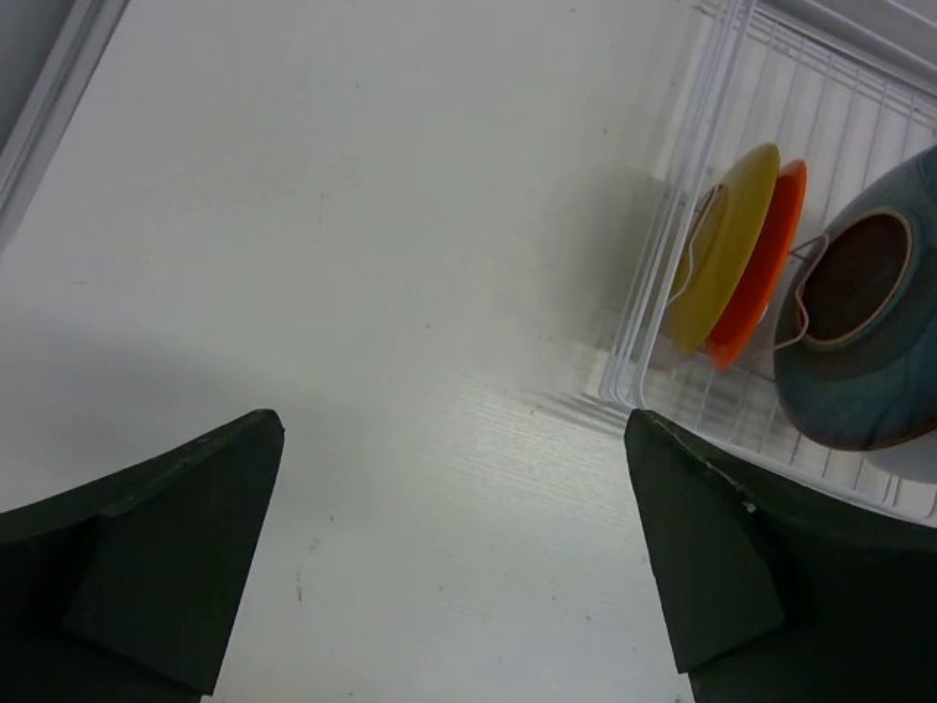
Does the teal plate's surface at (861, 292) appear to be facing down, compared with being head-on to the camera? no
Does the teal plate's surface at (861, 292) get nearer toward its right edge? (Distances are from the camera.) yes
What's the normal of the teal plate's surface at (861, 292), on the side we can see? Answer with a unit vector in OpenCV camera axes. x=-0.95, y=-0.25, z=-0.16
